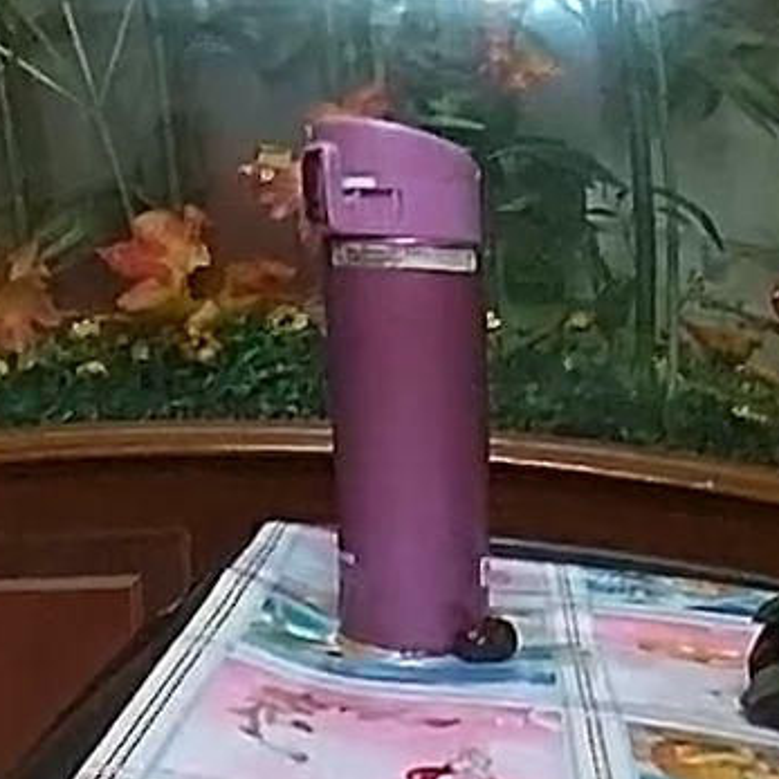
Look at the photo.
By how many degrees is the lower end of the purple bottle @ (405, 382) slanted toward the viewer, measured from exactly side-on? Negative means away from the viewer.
-6
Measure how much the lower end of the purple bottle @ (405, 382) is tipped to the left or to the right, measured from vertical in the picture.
4 deg to the right
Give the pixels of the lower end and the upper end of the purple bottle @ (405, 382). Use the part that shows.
(415, 653) and (381, 117)
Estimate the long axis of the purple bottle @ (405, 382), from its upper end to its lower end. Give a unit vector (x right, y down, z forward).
[0.02, 0.99, 0.10]
